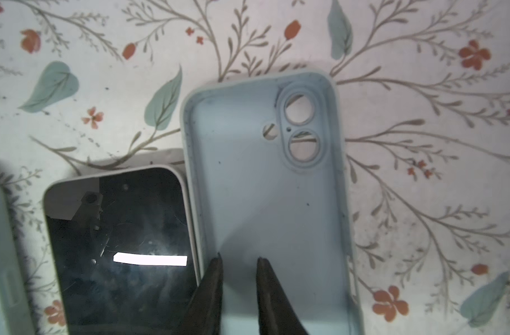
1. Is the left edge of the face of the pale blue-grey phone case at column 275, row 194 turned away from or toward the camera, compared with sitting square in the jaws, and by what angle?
away by 2°
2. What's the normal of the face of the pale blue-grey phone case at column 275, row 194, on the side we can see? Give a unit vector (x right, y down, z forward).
[0.06, 0.07, -1.00]
